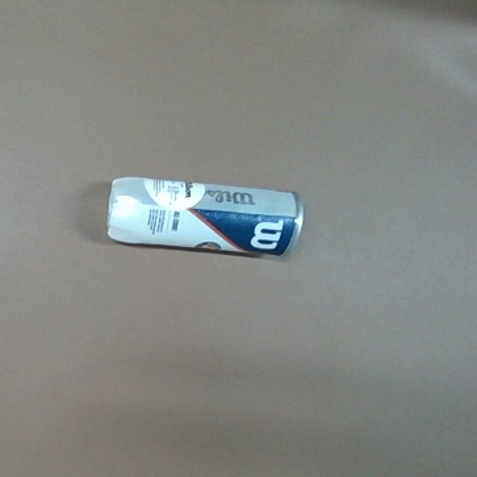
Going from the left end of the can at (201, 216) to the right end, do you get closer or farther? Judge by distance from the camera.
Farther
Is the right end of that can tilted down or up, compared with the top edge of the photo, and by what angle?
6° down
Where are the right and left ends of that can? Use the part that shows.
(301, 227) and (108, 206)
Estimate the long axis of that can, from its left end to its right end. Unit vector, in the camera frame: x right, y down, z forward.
x=0.95, y=0.13, z=0.27
